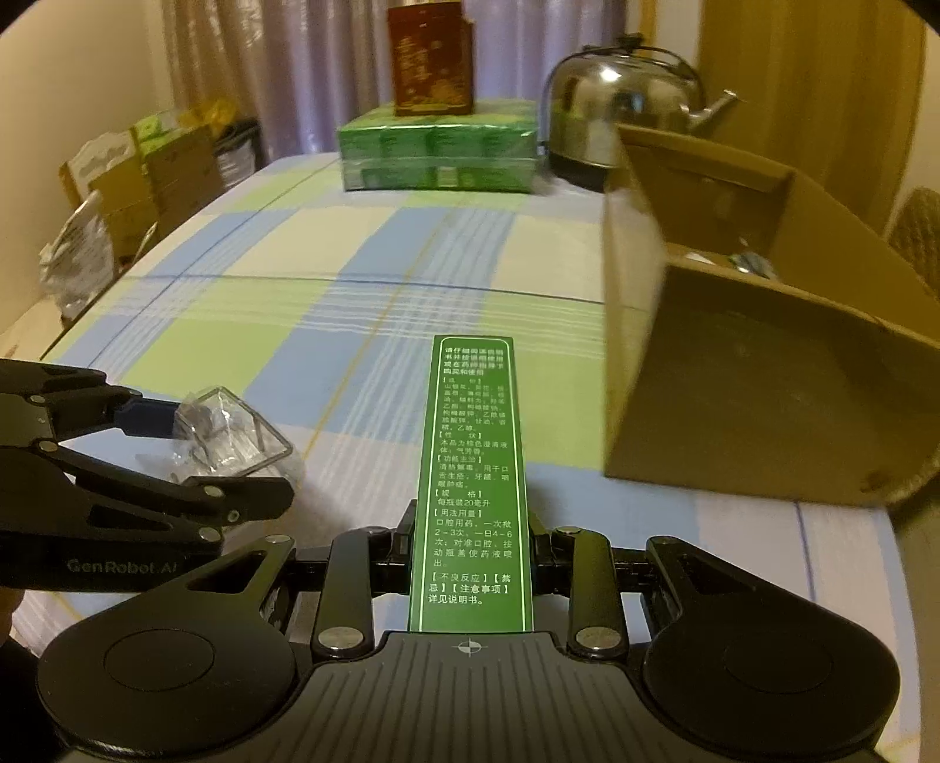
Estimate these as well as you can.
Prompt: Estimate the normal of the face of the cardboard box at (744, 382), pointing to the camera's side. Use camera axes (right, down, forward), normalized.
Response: x=-0.25, y=0.67, z=-0.70

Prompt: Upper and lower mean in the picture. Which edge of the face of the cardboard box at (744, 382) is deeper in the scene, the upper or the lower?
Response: lower

